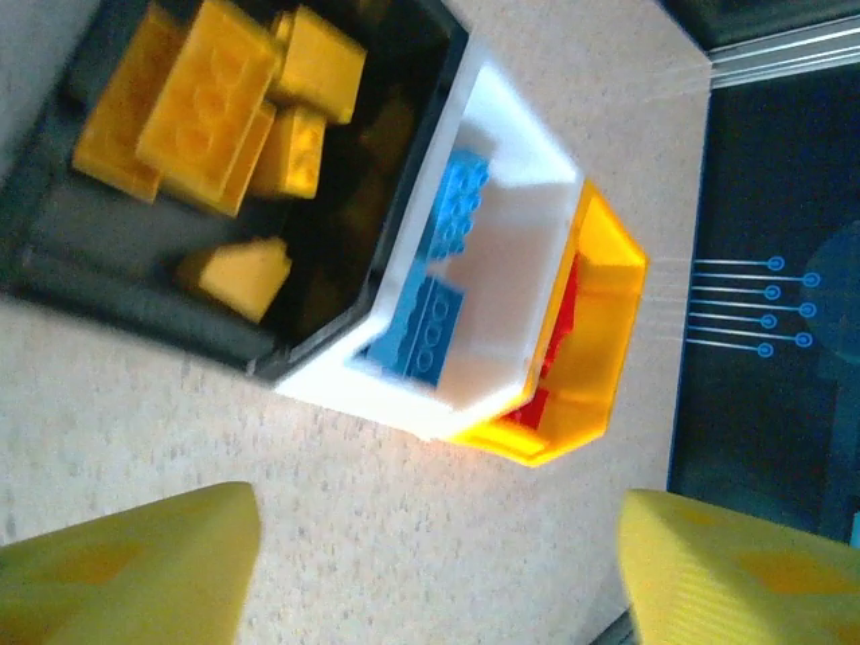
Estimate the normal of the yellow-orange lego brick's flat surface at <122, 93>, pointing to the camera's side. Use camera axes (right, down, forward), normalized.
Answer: (0.69, 0.09, -0.72)
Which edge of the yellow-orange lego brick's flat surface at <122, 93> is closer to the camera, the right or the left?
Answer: left
